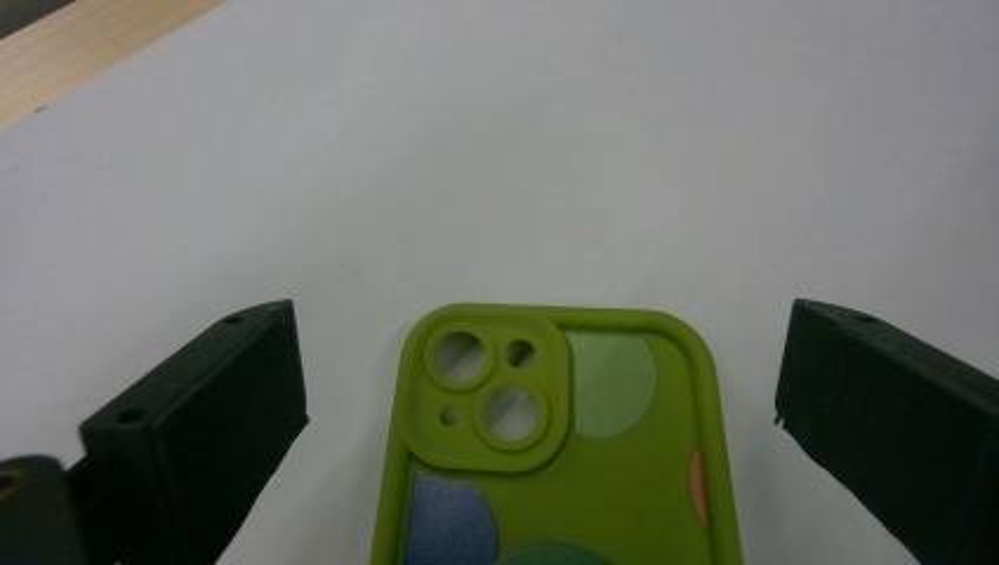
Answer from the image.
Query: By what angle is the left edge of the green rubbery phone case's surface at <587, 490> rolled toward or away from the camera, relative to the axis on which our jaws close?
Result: away by 1 degree
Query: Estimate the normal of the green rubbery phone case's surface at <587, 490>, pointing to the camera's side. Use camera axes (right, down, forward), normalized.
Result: (-0.02, -0.42, -0.91)
